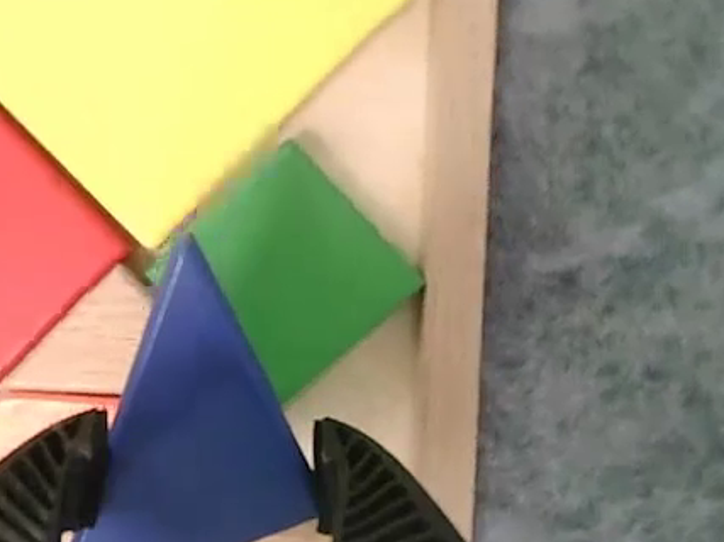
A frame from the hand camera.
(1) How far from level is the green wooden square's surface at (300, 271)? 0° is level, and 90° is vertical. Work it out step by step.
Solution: Normal (right, down, forward): [0.09, 0.07, -0.99]
Up: [0.07, 0.07, -0.99]
Result: 1°
